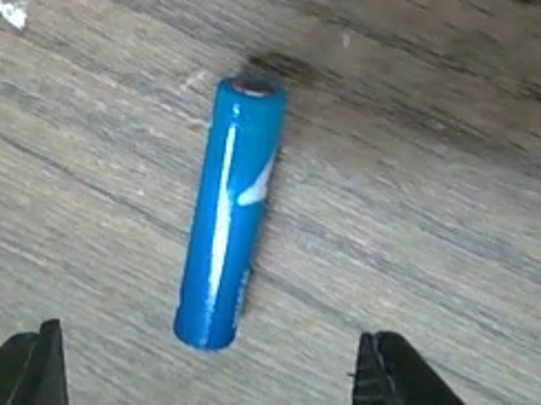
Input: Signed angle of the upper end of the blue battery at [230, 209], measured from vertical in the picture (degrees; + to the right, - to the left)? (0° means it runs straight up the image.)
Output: 10
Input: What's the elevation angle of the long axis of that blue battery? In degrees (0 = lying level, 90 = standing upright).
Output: 0°
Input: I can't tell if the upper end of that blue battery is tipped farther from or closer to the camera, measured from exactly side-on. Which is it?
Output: closer
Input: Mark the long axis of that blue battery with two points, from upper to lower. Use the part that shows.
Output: [254, 74] and [205, 349]
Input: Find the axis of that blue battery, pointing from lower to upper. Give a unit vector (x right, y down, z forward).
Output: x=0.18, y=-0.89, z=-0.43
